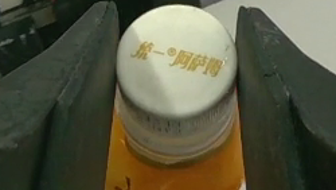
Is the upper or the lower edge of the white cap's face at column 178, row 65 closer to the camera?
The lower edge.
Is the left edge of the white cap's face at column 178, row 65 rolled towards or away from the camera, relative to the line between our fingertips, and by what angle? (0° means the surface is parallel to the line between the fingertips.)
Towards the camera by 2 degrees.
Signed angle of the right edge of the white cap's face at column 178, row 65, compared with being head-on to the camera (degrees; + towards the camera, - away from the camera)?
-1
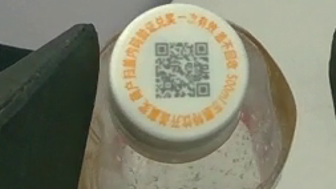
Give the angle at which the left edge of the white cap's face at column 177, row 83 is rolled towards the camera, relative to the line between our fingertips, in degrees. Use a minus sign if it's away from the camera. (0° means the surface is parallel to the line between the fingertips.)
9
